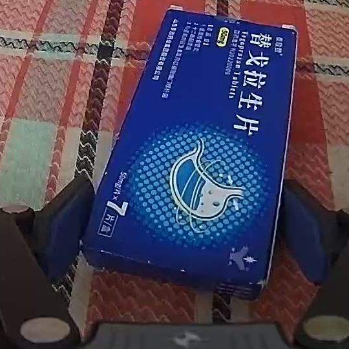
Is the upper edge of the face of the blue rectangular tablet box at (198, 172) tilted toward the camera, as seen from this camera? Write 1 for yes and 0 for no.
0

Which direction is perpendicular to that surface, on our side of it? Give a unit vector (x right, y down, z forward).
x=-0.06, y=-0.52, z=-0.85

